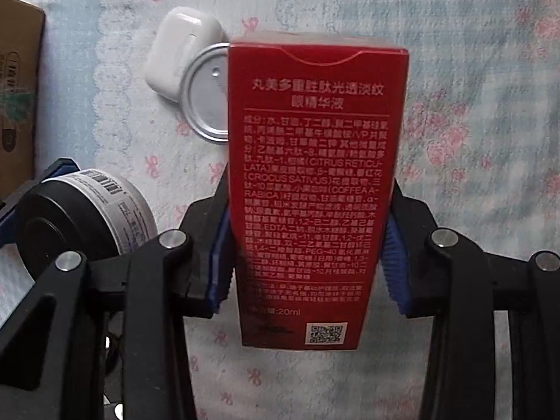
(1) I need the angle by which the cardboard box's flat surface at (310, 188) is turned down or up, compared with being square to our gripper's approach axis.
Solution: up by 6°
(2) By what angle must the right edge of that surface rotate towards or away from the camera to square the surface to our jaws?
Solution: turn it away from the camera by 2°
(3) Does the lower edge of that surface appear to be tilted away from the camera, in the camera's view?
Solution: yes
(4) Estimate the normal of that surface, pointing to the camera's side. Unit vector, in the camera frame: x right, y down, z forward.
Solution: (-0.09, 0.49, -0.86)
